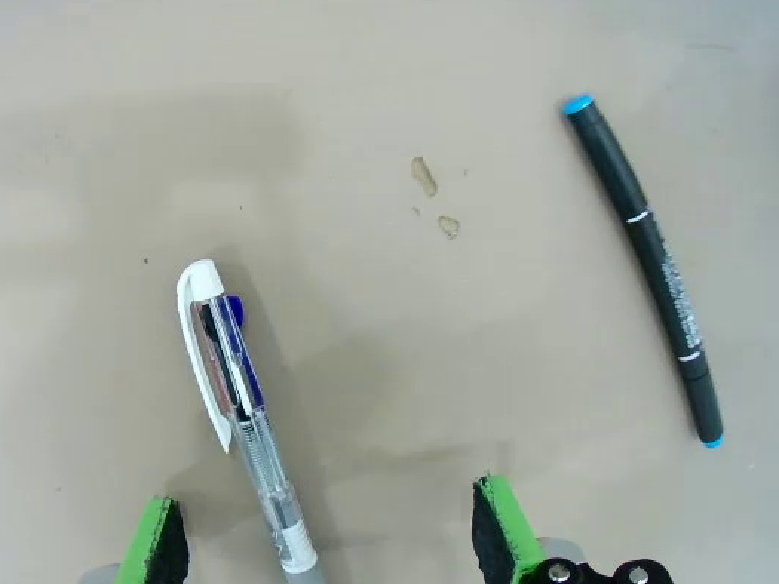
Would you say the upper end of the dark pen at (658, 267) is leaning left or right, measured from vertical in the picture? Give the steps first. Ends: upper (575, 98); lower (714, 447)
Result: left
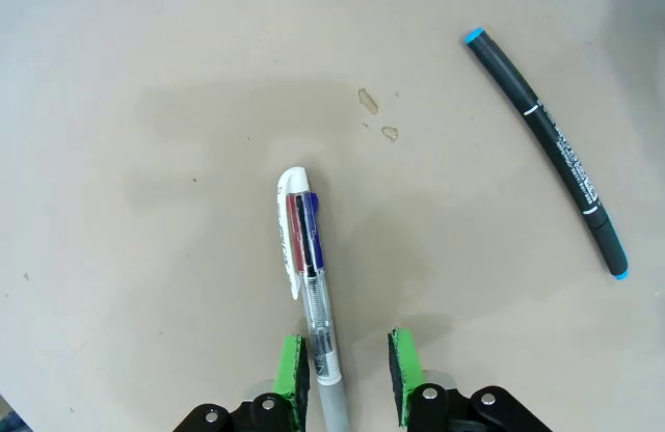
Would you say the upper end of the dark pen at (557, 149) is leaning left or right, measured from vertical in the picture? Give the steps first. Ends: upper (472, 31); lower (621, 279)
Result: left
